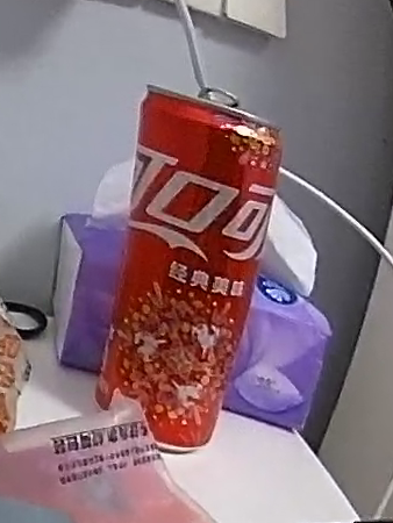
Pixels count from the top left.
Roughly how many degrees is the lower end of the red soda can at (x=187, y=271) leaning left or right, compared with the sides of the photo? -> Left by 11 degrees.
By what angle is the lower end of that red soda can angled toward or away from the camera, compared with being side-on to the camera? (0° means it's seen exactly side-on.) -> Away by 15 degrees.
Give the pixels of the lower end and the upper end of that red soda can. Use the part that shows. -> (x=146, y=440) and (x=210, y=101)
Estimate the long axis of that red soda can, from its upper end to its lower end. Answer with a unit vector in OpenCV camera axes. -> x=-0.26, y=0.94, z=0.22
